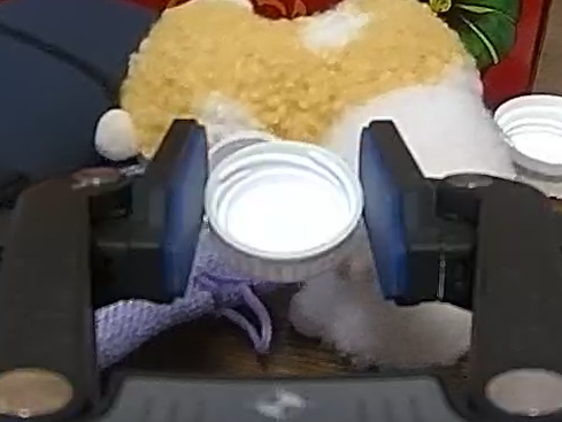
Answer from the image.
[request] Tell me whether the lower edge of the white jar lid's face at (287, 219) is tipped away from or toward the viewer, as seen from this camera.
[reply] toward
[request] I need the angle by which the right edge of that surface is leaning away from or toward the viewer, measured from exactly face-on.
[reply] 3° away
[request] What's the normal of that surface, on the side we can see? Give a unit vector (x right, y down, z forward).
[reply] x=0.04, y=-0.59, z=-0.81
